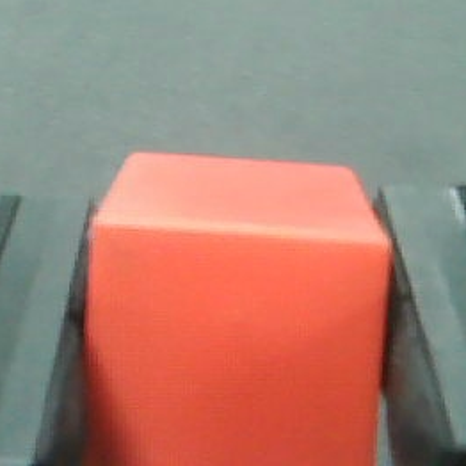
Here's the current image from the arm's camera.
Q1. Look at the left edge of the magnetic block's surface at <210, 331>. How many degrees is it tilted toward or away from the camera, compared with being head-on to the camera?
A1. Toward by 1°

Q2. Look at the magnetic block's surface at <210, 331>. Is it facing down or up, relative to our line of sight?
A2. Down

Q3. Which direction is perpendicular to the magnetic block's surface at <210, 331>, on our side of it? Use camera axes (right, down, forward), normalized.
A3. [0.04, 0.34, -0.94]

